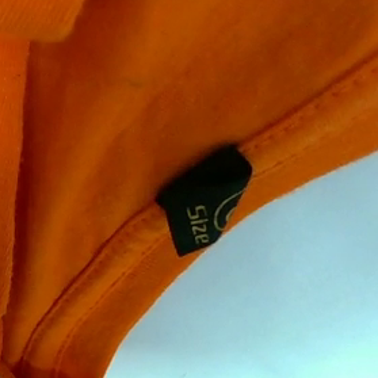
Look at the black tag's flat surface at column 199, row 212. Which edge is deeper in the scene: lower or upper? Lower
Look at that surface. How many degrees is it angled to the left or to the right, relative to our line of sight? Right by 20°
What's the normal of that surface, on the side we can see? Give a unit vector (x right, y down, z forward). [0.29, 0.45, -0.85]
